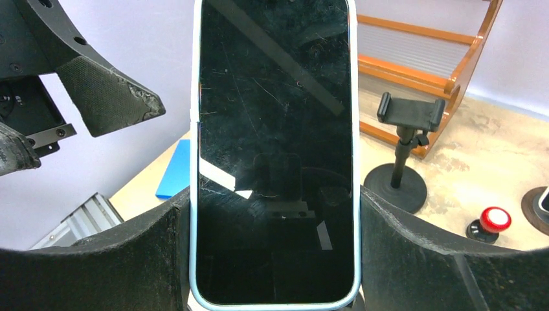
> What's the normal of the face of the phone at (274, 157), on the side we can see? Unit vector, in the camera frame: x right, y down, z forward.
x=0.00, y=-0.10, z=-1.00
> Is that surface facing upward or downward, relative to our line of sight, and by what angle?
Up by 5 deg
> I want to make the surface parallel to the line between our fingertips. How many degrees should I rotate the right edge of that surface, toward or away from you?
Turn it toward me by 1 deg
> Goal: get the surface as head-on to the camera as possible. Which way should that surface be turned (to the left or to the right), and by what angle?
0 deg
